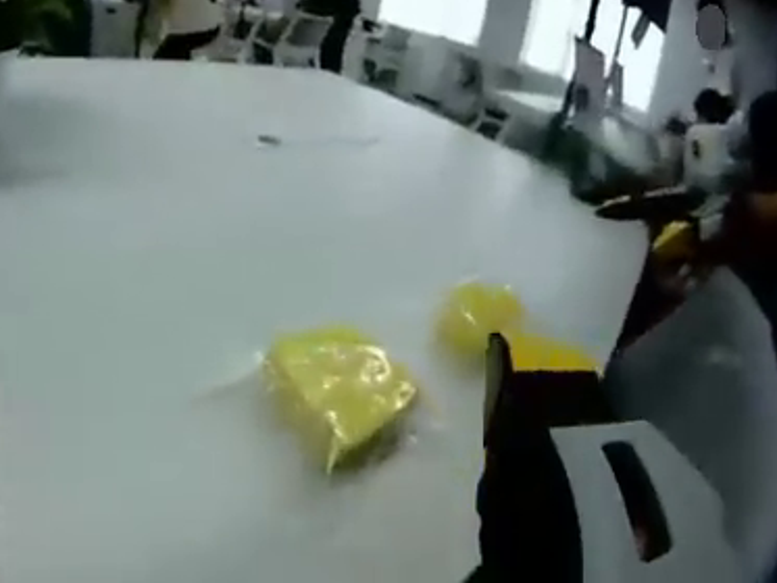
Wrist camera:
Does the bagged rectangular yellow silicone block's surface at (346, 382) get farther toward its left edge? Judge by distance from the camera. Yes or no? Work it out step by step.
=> Normal (right, down, forward): x=0.35, y=-0.73, z=-0.59
Result: No
